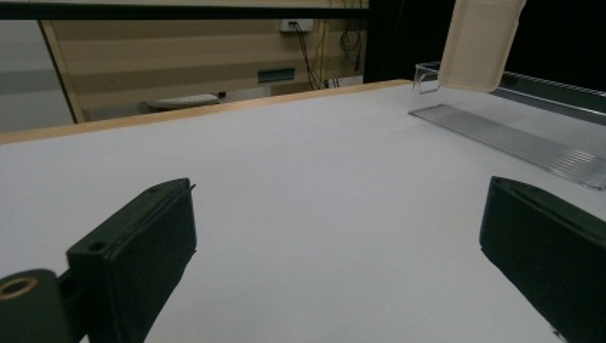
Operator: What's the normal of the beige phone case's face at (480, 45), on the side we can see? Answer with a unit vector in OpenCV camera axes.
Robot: x=-0.58, y=0.28, z=-0.77
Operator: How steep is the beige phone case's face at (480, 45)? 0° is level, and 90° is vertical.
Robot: 83 degrees.
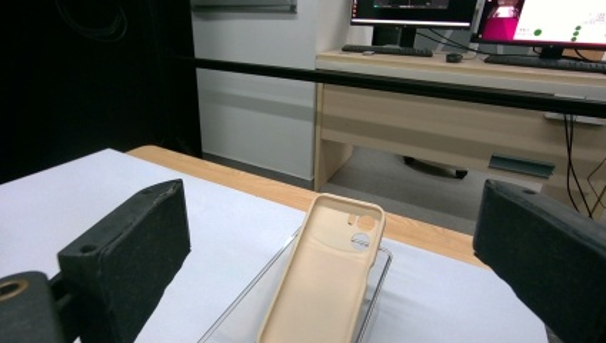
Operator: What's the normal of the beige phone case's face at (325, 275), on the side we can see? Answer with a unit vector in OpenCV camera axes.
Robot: x=-0.17, y=-0.57, z=-0.81
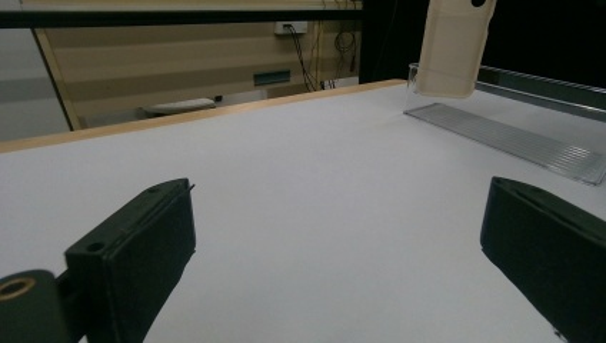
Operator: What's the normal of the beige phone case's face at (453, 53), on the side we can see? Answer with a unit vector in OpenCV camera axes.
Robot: x=-0.29, y=0.30, z=-0.91
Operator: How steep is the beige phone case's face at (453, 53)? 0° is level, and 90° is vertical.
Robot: 79 degrees.
